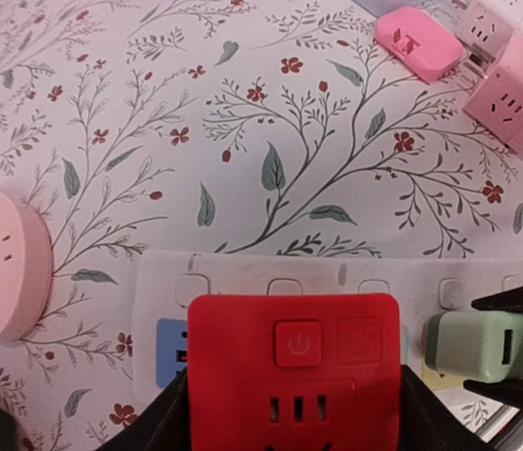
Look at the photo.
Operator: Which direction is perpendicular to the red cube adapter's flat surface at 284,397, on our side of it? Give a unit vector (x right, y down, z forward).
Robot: x=-0.01, y=-0.25, z=-0.97
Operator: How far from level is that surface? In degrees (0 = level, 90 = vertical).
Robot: 3°
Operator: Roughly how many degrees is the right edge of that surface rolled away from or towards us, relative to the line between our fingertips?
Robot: away from us by 6°
